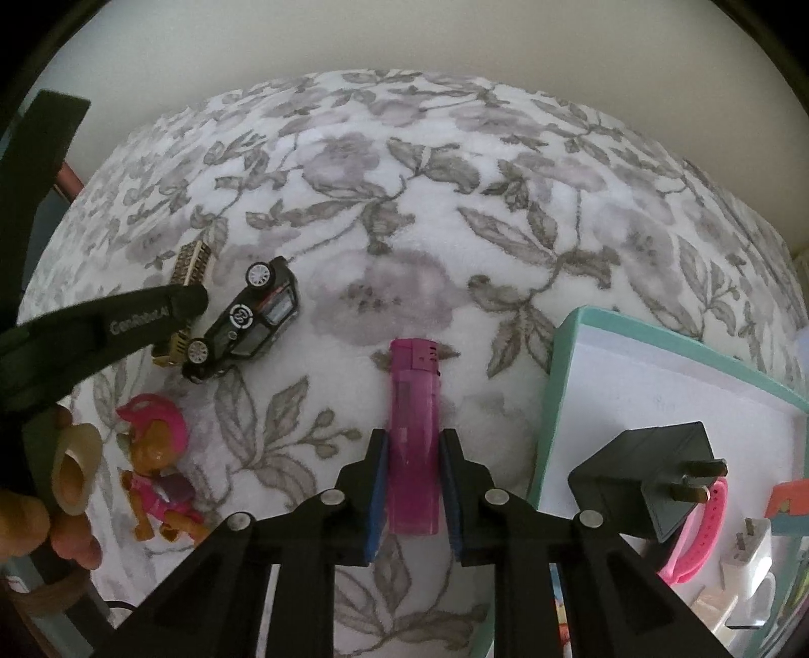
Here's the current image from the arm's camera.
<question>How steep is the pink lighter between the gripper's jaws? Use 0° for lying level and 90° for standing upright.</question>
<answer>2 degrees</answer>
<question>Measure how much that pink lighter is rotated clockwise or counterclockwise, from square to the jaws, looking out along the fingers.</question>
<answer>clockwise by 2 degrees</answer>
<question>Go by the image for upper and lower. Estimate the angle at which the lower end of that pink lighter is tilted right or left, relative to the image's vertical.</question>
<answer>left by 2 degrees</answer>
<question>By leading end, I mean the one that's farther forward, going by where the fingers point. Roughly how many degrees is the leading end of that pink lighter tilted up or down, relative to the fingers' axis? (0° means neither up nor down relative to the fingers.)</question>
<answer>up by 56 degrees</answer>
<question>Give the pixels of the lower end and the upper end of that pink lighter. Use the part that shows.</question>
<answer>column 412, row 535 and column 419, row 338</answer>
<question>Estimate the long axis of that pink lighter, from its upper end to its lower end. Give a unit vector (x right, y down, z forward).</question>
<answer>x=-0.04, y=0.91, z=-0.40</answer>
